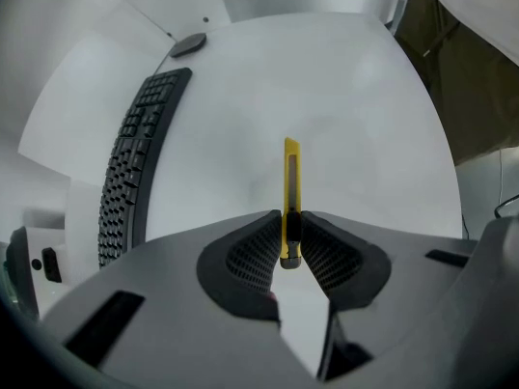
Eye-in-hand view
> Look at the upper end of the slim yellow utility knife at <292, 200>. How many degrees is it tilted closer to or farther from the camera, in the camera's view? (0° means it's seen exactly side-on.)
Closer by 6°.
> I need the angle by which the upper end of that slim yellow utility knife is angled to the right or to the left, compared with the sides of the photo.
Right by 2°.
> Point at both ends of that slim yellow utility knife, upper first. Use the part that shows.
<293, 138> and <289, 269>
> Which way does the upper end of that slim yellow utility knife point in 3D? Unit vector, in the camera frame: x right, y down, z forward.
[0.06, -1.00, -0.05]
